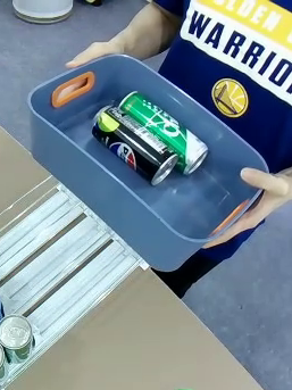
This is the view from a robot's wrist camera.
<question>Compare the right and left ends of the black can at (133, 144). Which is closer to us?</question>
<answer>right</answer>
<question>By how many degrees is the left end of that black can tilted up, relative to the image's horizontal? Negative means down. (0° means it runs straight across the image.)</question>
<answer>39</answer>
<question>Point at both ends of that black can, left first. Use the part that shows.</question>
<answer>(97, 115) and (168, 173)</answer>
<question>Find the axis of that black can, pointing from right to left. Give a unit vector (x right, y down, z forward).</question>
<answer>[-0.73, -0.65, 0.20]</answer>
